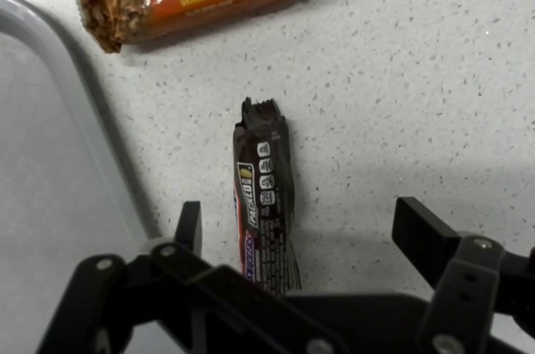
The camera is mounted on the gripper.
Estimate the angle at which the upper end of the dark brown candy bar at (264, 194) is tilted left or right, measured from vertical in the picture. 2° left.
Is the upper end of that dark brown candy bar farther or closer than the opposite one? Closer.
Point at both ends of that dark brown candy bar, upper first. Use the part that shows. (261, 96) and (268, 295)
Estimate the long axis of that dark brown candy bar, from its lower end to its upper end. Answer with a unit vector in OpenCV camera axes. x=-0.03, y=-0.98, z=-0.20
